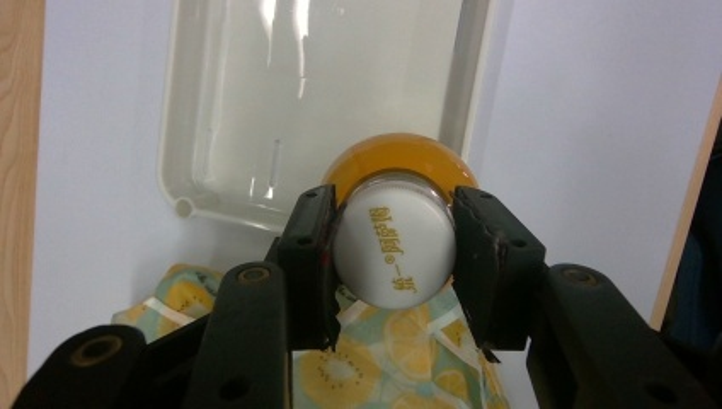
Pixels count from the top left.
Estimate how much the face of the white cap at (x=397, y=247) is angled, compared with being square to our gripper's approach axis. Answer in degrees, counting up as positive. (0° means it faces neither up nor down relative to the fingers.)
7
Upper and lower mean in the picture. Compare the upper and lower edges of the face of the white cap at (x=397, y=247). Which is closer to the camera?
Upper.
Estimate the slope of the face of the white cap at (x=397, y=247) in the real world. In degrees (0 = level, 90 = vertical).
5 deg.
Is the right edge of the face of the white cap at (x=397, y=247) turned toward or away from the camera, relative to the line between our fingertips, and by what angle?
Toward by 3 deg.
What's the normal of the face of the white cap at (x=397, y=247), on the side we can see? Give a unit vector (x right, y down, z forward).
[-0.06, 0.19, -0.98]
